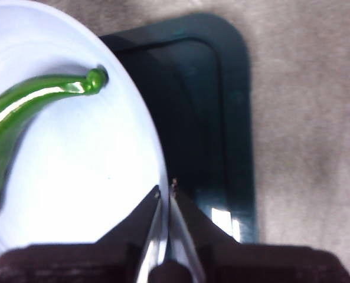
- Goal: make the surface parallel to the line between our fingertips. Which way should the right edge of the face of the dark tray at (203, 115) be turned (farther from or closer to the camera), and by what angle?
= turn it farther from the camera by 25 deg
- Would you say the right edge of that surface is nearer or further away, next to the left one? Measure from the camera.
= nearer
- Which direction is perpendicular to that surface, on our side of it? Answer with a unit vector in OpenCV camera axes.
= [-0.39, 0.15, -0.91]
